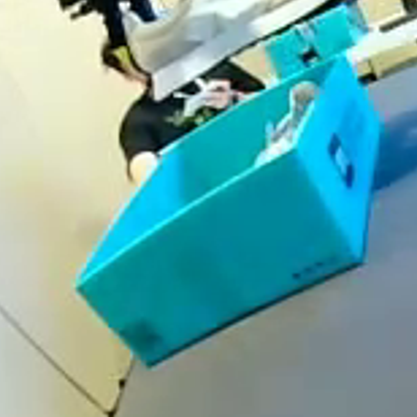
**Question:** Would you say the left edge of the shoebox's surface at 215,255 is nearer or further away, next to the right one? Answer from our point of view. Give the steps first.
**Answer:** Normal (right, down, forward): x=-0.24, y=0.51, z=-0.83
Result: further away

